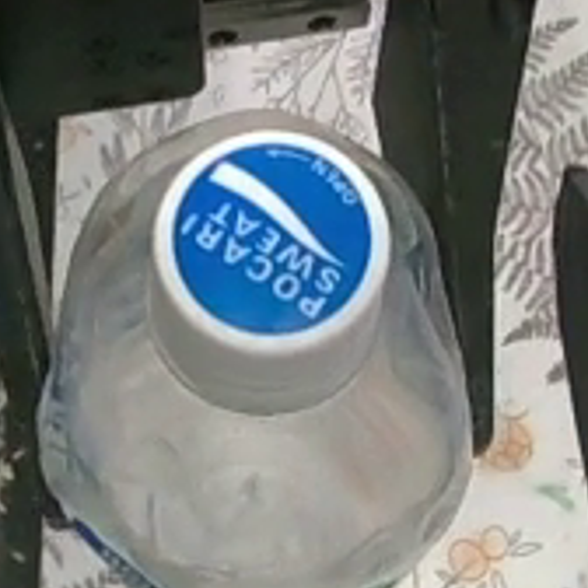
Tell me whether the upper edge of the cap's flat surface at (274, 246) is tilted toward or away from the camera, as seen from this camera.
away
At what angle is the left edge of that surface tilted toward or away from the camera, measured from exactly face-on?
away by 1°
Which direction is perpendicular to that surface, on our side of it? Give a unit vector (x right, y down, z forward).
(0.00, -0.25, -0.97)
